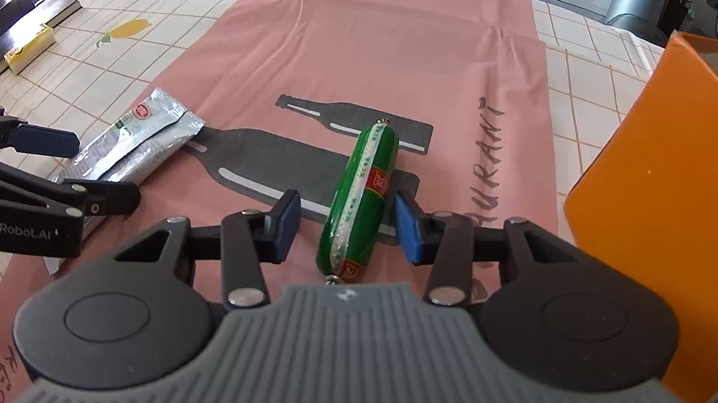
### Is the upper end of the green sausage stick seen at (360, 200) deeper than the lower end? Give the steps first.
Ends: upper (386, 119); lower (333, 279)
Axis, lower to upper (right, down, forward): x=0.28, y=-0.87, z=0.39
Result: Yes.

